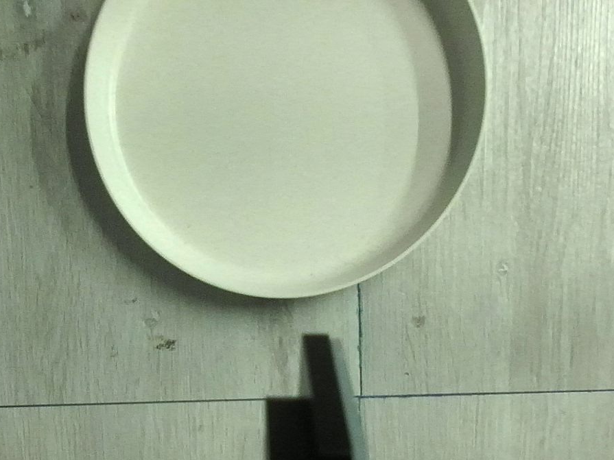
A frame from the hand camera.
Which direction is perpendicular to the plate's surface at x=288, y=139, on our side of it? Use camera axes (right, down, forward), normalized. (0.04, -0.09, -1.00)
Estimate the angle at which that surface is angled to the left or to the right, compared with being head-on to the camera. To the right by 1°
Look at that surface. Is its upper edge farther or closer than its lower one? Farther
